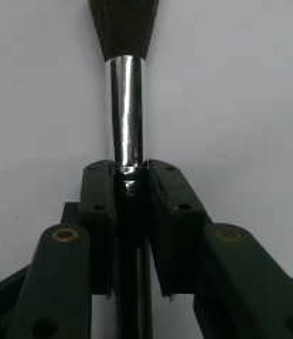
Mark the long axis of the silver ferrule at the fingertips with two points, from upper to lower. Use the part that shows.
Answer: [123, 55] and [127, 173]
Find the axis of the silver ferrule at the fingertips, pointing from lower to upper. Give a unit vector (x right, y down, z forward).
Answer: (-0.03, -1.00, -0.03)
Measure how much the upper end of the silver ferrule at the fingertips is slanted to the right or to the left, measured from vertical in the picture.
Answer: 2 degrees left
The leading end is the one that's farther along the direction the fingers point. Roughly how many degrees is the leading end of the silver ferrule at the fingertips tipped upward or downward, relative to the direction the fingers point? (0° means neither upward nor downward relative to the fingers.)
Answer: 74 degrees up
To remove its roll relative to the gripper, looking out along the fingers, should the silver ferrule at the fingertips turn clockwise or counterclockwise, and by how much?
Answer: turn it 2 degrees CW
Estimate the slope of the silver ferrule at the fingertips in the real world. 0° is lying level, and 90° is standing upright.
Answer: 4 degrees
